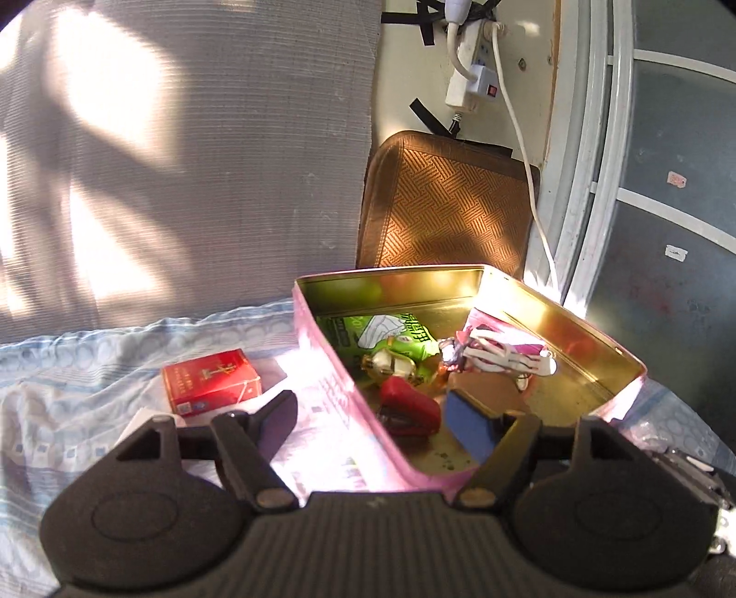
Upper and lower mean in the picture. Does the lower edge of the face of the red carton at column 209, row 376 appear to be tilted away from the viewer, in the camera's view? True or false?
false

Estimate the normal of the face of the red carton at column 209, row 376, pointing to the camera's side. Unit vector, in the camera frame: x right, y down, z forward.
(0.12, -0.89, -0.43)

